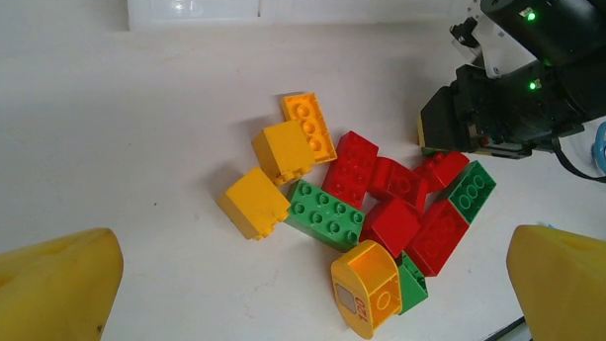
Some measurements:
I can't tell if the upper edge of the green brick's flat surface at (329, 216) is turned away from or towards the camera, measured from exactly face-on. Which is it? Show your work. Normal (right, down, forward): x=0.36, y=-0.23, z=-0.90
Result: away from the camera
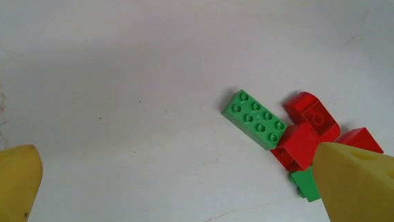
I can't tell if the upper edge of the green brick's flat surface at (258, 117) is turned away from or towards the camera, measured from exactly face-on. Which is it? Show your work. Normal (right, down, forward): x=0.22, y=-0.19, z=-0.96
Result: away from the camera
